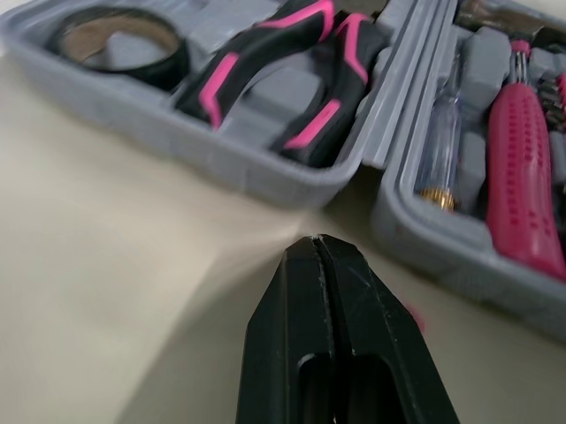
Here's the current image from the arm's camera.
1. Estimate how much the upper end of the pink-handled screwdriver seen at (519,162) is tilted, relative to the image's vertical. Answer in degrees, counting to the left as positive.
3
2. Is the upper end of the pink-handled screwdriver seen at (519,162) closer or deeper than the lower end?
deeper
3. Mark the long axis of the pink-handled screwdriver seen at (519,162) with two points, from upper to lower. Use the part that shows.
(512,42) and (526,277)
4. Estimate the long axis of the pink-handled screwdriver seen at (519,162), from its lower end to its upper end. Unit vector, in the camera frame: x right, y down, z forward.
[0.38, -0.70, 0.61]
